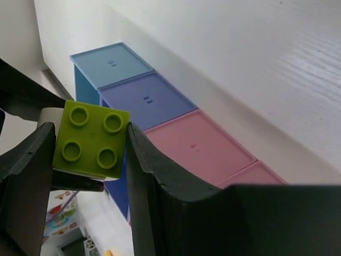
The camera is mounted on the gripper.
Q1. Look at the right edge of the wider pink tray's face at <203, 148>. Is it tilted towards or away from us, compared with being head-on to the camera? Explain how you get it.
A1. Normal (right, down, forward): x=0.17, y=-0.71, z=-0.68
Result: away

